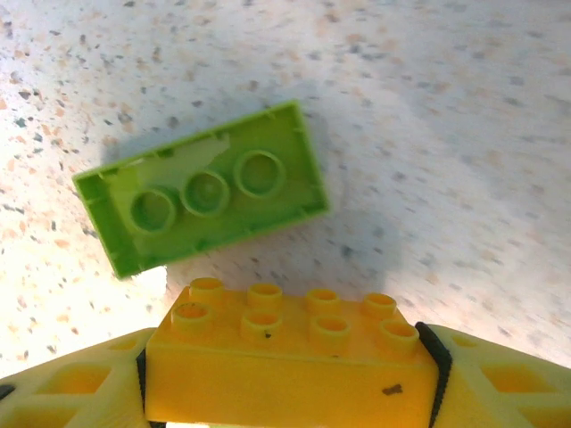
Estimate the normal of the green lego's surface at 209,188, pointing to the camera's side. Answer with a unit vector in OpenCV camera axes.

(0.01, 0.20, -0.98)

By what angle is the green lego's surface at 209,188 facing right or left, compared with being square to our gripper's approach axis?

Right by 1 degree

